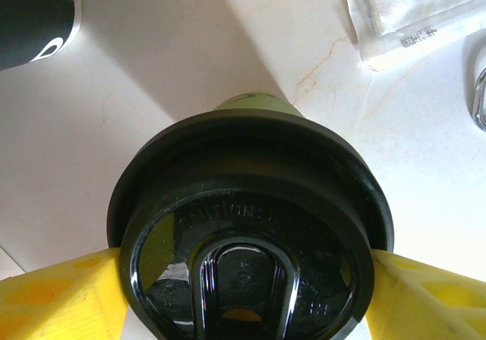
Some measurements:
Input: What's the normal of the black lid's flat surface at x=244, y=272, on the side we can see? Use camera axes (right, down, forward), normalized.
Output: [-0.05, 0.43, -0.90]
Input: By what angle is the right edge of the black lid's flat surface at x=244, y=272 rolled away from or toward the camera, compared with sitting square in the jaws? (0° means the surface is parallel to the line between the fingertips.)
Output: 2° toward the camera
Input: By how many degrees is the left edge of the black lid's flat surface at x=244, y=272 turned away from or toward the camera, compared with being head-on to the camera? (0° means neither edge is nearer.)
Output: 4° away from the camera
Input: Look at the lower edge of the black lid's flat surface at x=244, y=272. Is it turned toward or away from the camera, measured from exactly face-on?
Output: Away from the camera
